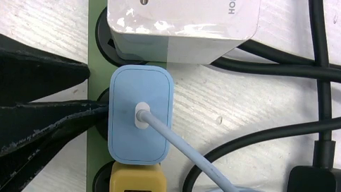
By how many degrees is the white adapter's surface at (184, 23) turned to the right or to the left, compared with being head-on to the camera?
2° to the right
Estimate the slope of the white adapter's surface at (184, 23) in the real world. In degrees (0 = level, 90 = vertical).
5°
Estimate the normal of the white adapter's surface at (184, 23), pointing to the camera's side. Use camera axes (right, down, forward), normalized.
(-0.01, -0.02, -1.00)
